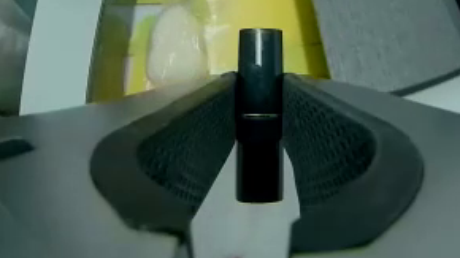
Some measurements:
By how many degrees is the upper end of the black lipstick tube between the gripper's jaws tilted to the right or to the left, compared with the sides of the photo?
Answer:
0°
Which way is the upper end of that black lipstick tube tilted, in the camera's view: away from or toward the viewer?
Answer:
toward
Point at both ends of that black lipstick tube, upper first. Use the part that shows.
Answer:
(260, 29) and (259, 203)
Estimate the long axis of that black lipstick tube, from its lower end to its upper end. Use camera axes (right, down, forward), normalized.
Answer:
(0.00, -0.94, -0.33)
